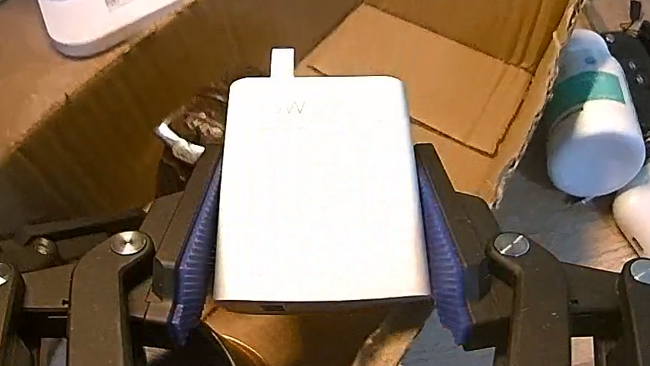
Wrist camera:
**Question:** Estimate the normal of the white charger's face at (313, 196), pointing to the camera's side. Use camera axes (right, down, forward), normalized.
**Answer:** x=0.02, y=-0.36, z=-0.93

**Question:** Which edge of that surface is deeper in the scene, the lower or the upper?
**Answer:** upper

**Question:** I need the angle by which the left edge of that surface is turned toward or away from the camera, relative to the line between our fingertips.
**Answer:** 0 deg

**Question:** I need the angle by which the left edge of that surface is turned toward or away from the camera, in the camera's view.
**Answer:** 0 deg

